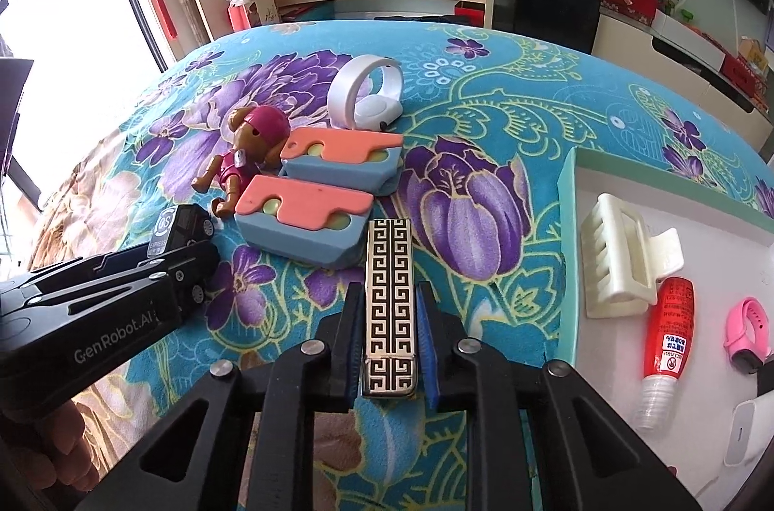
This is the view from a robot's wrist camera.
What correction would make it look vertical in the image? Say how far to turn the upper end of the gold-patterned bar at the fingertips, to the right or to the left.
Turn it 2° right.

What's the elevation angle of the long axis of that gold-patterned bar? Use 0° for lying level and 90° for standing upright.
4°.

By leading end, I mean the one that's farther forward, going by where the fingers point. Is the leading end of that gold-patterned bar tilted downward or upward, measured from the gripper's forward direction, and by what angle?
37° up.

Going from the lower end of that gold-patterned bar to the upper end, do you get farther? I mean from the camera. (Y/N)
Y

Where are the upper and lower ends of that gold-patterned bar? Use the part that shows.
column 385, row 219 and column 392, row 398

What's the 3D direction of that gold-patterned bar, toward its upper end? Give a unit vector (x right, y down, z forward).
[-0.04, -0.87, 0.50]

